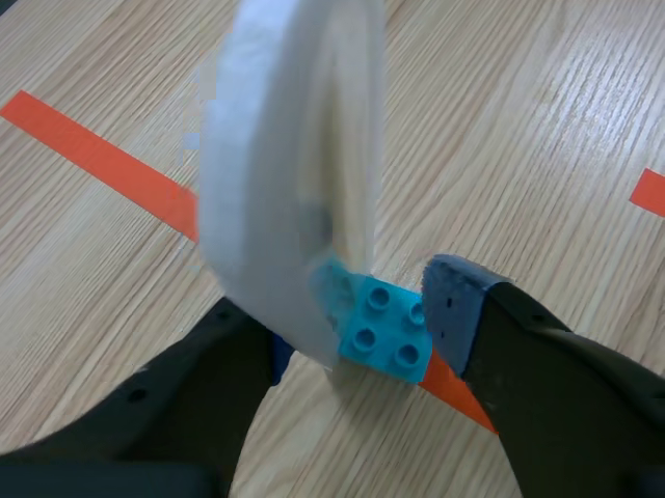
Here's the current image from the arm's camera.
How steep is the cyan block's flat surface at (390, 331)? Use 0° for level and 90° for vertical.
7 deg.

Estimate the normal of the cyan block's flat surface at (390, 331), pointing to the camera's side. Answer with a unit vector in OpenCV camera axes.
[-0.05, -0.30, -0.95]

